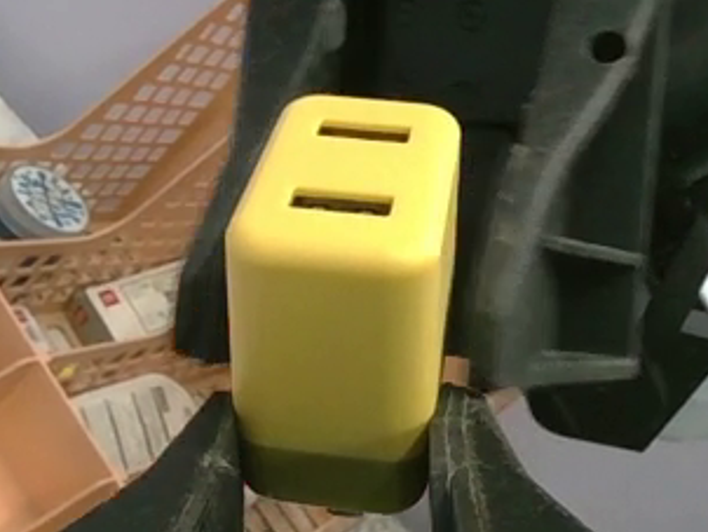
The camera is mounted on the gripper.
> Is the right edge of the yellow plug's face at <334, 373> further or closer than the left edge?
Closer
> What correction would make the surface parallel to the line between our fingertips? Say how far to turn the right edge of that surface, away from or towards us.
Turn it 5 deg away from us
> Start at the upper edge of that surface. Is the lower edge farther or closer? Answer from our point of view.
Farther
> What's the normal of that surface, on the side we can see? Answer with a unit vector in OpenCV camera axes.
[-0.11, 0.52, -0.85]
